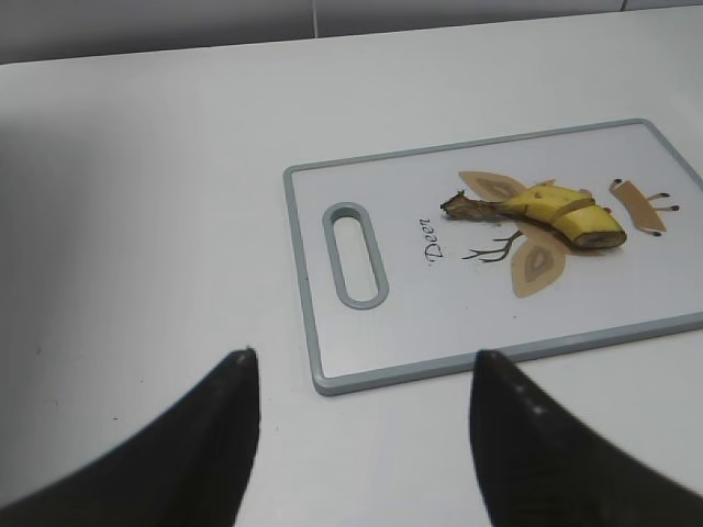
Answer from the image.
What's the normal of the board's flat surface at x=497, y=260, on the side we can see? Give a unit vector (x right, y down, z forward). [-0.02, -0.61, -0.79]
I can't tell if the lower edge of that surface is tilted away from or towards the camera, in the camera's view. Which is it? Towards the camera.
